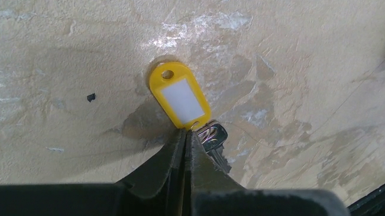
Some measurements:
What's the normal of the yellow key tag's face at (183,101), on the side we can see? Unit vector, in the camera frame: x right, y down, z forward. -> x=0.34, y=0.56, z=-0.76
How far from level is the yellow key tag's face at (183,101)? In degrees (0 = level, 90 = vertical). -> 5 deg
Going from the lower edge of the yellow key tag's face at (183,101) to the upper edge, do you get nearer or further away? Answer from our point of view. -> nearer
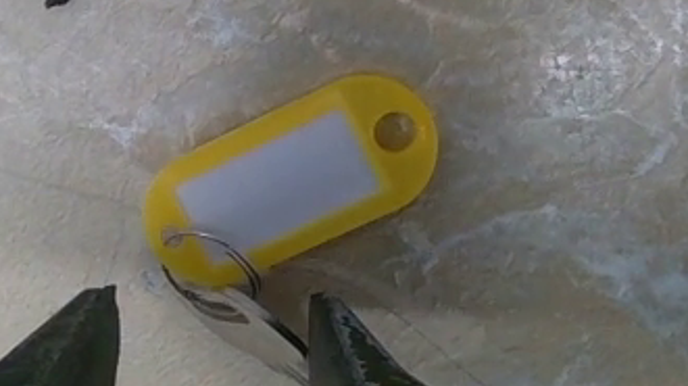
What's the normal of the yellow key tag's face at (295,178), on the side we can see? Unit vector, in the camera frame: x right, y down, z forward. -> x=-0.03, y=0.31, z=-0.95
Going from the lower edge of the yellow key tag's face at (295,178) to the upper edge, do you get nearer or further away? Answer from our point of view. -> nearer
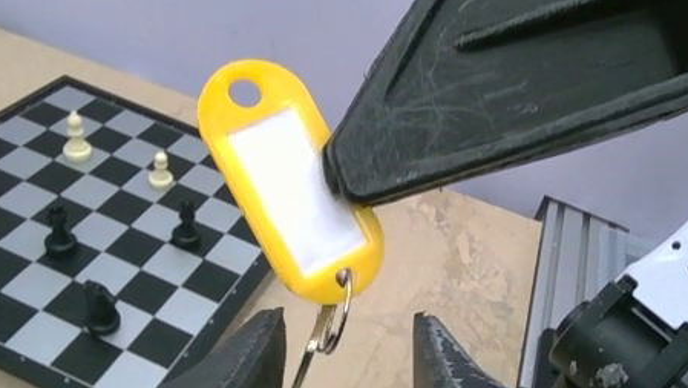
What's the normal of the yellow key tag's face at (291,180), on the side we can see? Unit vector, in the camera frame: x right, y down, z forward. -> x=0.20, y=-0.23, z=-0.95
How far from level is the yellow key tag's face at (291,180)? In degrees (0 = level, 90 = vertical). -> 37 deg
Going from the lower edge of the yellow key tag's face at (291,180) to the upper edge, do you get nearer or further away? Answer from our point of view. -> further away
